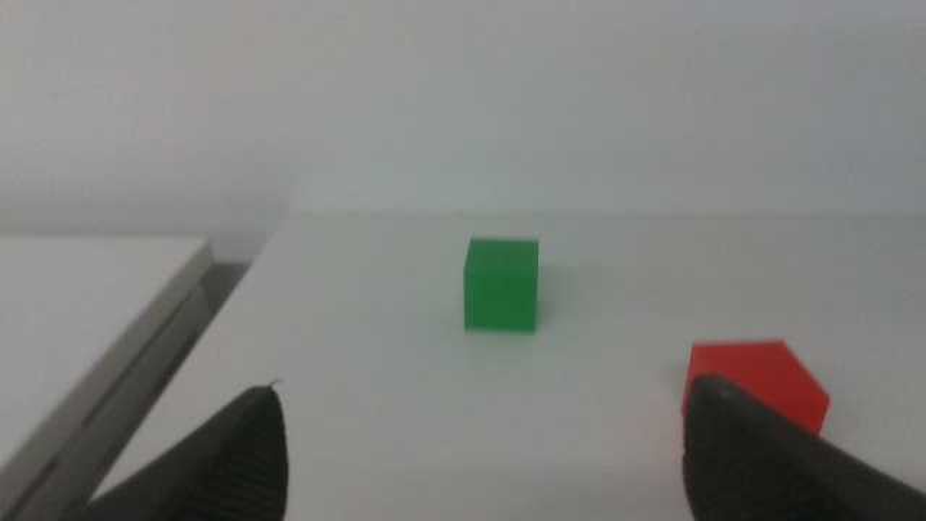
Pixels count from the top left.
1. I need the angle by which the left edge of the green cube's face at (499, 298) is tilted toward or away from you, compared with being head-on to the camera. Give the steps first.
Normal (right, down, forward): (-0.06, 0.51, -0.86)
Result: 1 deg away
